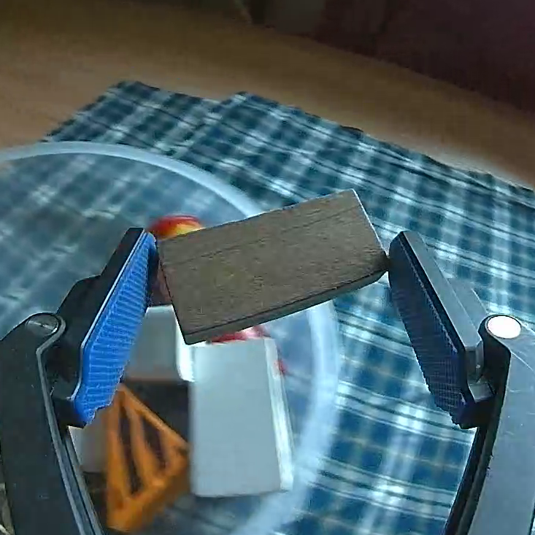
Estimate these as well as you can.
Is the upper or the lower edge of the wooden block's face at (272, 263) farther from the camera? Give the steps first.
Normal (right, down, forward): (0.07, -0.45, -0.89)
Result: Upper.

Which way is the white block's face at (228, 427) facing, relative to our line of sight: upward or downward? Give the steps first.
Normal (right, down, forward): (-0.14, -0.58, -0.80)
Result: Up.

